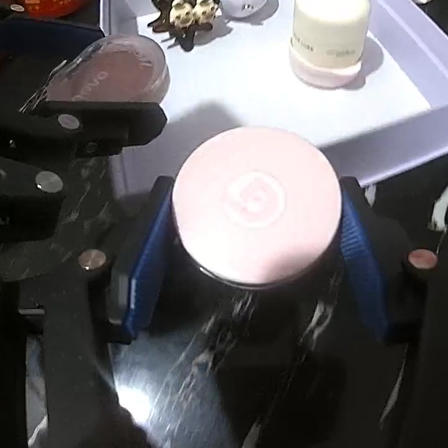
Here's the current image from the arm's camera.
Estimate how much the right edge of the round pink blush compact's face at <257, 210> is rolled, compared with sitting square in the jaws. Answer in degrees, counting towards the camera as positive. 2
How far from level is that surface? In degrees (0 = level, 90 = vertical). 5°
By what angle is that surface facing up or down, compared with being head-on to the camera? 21° up
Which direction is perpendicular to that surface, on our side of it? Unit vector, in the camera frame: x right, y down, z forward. (-0.10, -0.32, -0.94)
